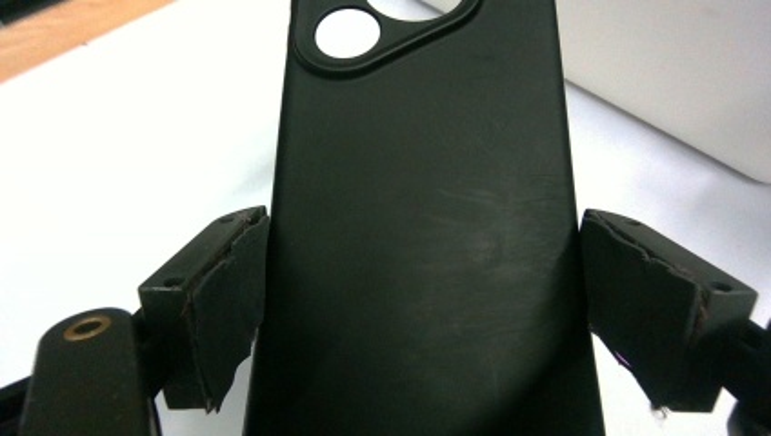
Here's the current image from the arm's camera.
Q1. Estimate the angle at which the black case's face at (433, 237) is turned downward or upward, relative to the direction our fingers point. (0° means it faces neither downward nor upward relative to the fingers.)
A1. 32° up

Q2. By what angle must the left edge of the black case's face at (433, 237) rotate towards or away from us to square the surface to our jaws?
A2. 0°

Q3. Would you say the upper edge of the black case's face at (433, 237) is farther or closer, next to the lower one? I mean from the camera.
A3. farther

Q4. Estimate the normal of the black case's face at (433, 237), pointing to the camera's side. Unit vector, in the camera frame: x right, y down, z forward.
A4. x=0.00, y=-0.25, z=-0.97

